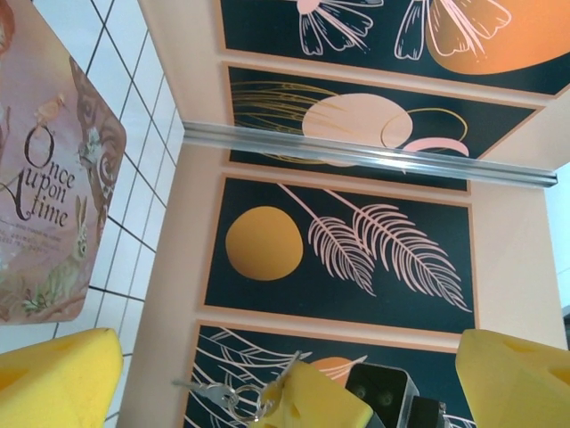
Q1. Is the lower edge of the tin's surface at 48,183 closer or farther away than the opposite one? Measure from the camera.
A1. farther away

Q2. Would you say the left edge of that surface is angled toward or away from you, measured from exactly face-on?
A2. toward me

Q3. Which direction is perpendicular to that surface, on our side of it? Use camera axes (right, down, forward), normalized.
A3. (0.99, 0.13, 0.03)

